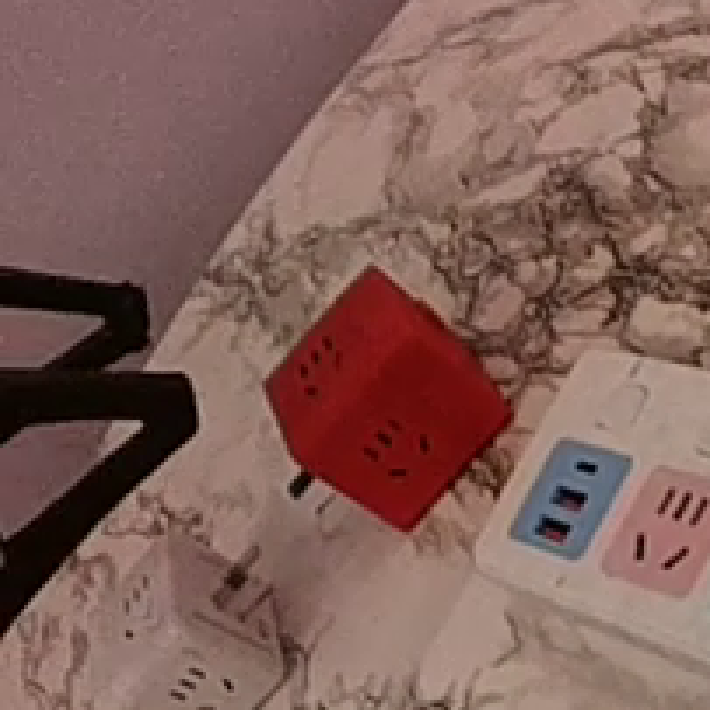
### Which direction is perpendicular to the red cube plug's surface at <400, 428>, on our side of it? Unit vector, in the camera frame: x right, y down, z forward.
x=0.23, y=0.42, z=-0.88

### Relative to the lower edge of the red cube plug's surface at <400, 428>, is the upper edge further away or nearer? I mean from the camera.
nearer

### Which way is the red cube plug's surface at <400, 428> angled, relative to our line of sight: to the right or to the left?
to the right

